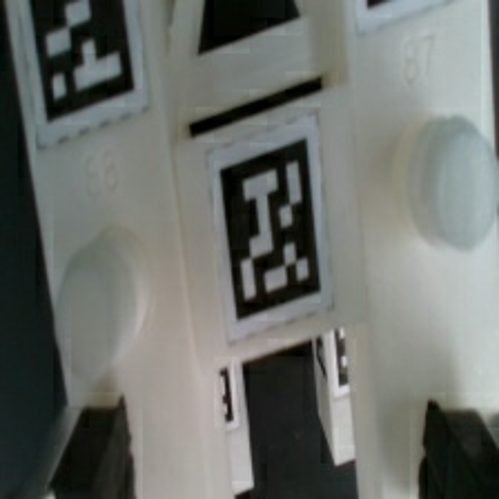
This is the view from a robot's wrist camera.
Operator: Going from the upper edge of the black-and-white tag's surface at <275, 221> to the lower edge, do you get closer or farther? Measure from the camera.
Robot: farther
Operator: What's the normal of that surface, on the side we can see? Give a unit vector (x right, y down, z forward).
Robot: [0.00, 0.23, -0.97]
